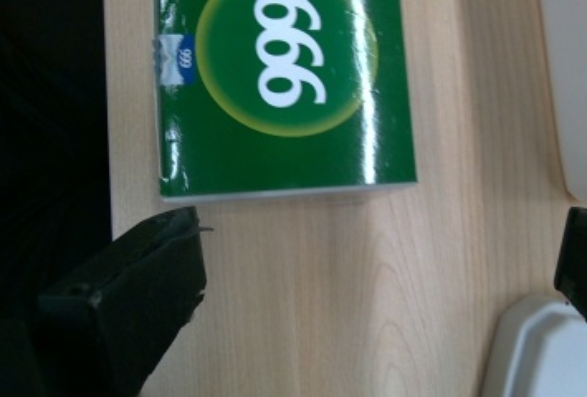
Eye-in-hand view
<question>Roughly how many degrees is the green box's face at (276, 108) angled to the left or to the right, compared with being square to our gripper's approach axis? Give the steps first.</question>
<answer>Normal (right, down, forward): x=0.02, y=-0.05, z=-1.00
Fingers: x=0.14, y=-0.30, z=0.94
Result: 10° to the right.</answer>
